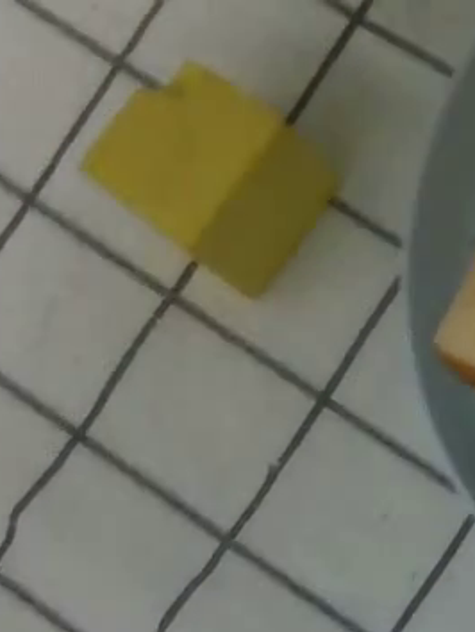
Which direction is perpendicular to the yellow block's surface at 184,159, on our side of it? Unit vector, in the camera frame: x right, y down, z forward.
(-0.43, -0.30, -0.85)

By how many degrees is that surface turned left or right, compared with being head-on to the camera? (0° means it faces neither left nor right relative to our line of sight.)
29° left

